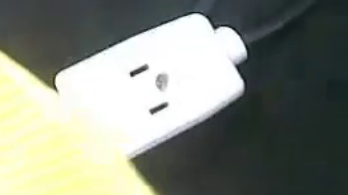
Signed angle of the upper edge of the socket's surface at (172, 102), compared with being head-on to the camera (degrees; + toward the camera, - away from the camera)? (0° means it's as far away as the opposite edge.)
-6
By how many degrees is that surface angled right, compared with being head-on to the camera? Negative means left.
13
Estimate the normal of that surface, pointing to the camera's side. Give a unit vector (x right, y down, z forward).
(0.23, -0.12, -0.97)
